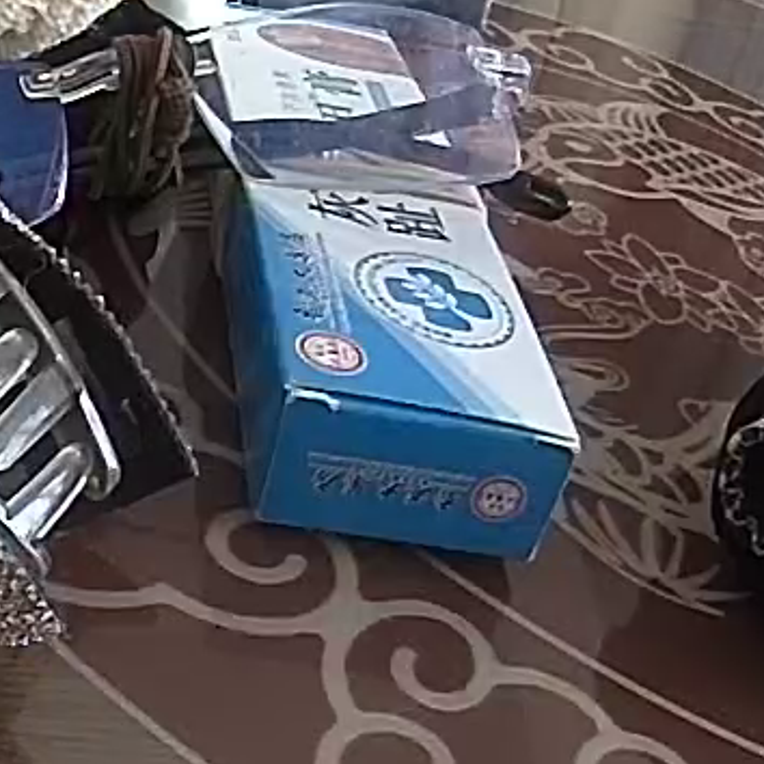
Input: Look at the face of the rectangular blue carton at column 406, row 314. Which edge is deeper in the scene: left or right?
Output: Right
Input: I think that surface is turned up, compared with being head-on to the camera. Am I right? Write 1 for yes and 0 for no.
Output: 1
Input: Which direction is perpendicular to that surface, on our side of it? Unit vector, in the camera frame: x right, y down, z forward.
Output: x=0.28, y=-0.80, z=-0.53
